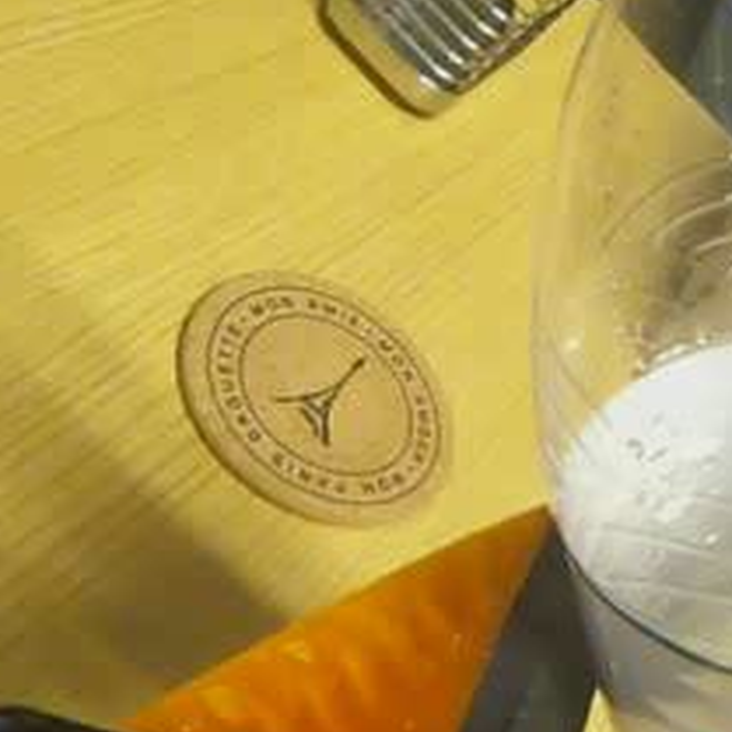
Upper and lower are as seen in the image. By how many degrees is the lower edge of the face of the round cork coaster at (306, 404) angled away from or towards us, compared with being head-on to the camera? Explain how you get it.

Normal (right, down, forward): [0.36, -0.59, -0.73]
Result: Towards by 36°

